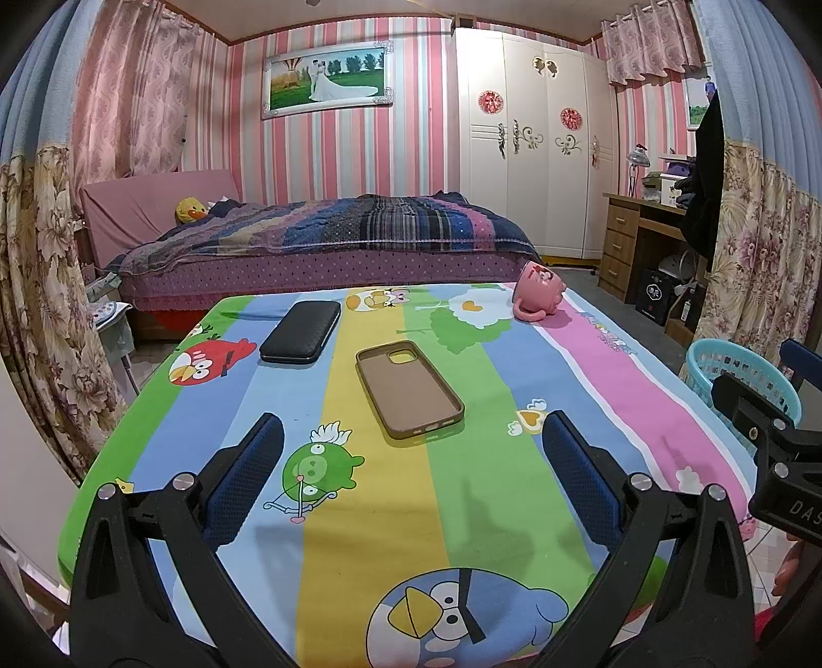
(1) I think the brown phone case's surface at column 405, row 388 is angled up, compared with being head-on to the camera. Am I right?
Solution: Yep.
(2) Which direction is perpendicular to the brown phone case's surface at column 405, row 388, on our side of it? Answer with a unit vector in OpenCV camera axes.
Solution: x=-0.02, y=-0.89, z=-0.46
